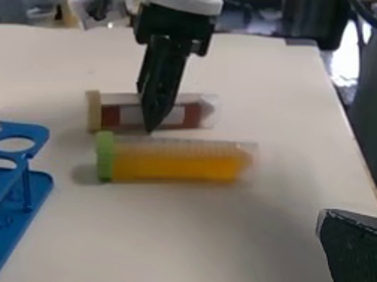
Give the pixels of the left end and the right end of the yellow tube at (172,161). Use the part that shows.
(95,158) and (253,165)

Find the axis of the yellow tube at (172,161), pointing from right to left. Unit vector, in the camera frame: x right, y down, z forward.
[-0.99, -0.05, -0.15]

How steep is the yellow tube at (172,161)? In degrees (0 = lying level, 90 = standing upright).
3°.

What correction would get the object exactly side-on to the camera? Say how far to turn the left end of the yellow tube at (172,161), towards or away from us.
Turn it away from us by 8°.

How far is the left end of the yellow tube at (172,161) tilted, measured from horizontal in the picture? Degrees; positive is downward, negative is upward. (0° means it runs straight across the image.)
-3

